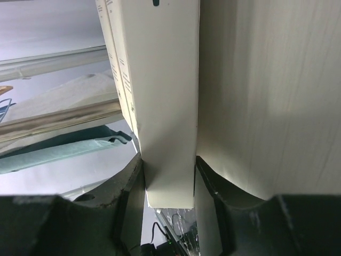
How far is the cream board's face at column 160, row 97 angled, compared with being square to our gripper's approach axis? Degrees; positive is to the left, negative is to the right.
4
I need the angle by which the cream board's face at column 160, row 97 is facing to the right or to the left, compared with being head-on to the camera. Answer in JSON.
{"direction": "left", "degrees": 7}
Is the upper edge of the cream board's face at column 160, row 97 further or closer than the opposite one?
Closer.
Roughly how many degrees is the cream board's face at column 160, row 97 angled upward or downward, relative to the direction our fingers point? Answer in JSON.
{"direction": "up", "degrees": 20}
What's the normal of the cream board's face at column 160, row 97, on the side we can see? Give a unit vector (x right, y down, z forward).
x=-0.07, y=0.49, z=-0.87
